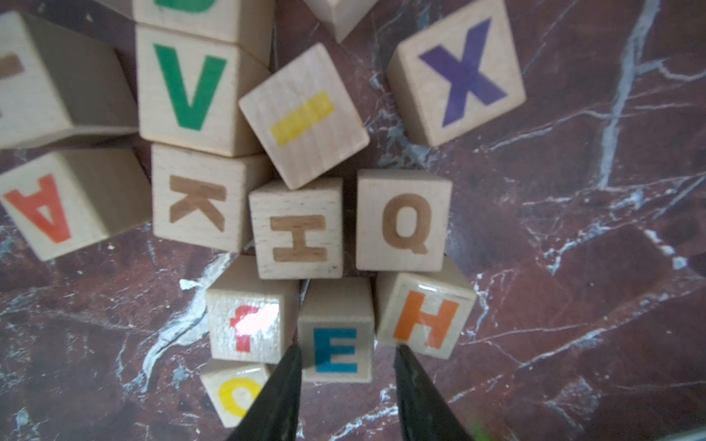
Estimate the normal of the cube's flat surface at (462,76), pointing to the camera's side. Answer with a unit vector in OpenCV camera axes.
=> (0.00, 0.30, -0.95)
